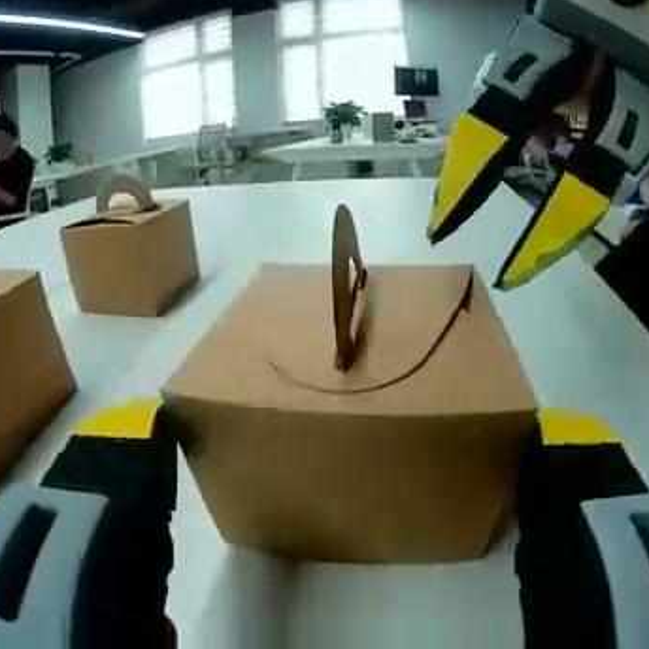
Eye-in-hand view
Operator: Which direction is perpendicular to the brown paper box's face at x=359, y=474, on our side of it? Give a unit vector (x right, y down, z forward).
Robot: x=-0.15, y=0.49, z=-0.86
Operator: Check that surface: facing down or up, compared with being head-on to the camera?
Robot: down
